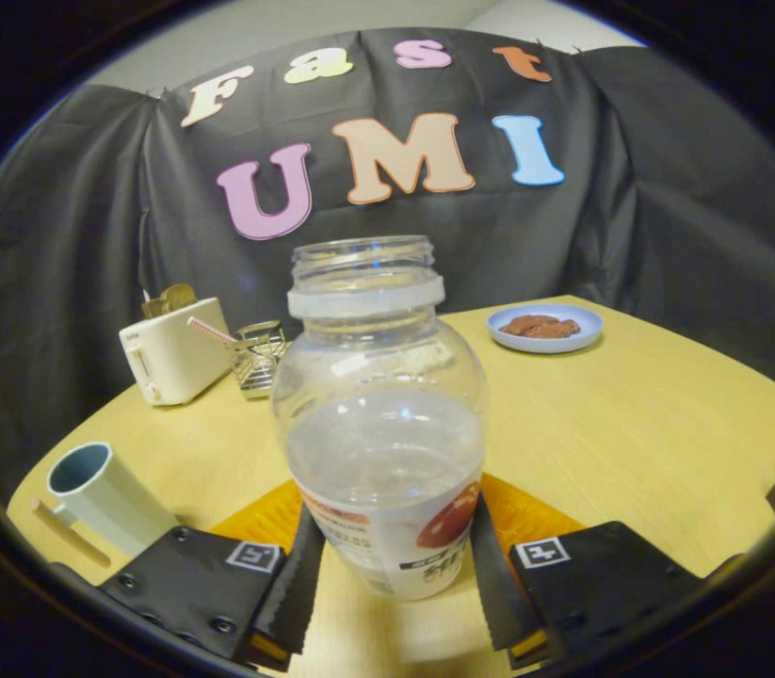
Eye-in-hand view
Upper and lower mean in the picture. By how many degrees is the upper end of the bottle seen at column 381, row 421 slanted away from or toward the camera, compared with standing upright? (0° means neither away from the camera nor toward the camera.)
Away by 18°
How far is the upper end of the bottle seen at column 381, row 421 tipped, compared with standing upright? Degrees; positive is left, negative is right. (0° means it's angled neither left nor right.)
-7
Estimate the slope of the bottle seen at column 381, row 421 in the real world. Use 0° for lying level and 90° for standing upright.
70°
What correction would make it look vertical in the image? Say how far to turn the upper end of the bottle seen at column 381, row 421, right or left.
Turn it right by 9°
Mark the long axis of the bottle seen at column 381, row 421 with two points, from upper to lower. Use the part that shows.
column 358, row 238 and column 414, row 599
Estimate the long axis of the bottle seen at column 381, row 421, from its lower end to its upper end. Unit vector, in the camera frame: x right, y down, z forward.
x=-0.11, y=-0.99, z=-0.01
